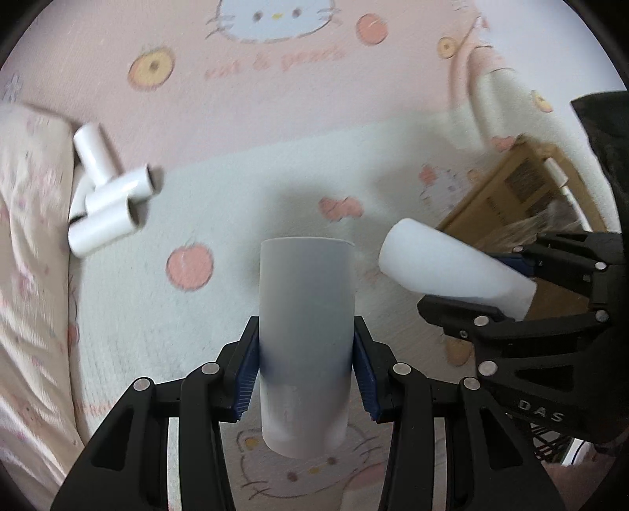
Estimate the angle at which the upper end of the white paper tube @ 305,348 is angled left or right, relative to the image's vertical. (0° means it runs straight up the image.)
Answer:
1 deg right.
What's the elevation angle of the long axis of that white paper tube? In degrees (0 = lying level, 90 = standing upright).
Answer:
19 deg.
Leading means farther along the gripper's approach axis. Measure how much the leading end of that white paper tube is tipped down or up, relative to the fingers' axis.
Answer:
70 deg up.
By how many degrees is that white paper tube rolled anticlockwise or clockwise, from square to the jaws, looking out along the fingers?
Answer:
1 deg clockwise.
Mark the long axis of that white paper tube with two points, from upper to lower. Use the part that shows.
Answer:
308,237 and 304,458
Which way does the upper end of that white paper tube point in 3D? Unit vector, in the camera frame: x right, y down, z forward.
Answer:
(0.02, -0.99, 0.11)
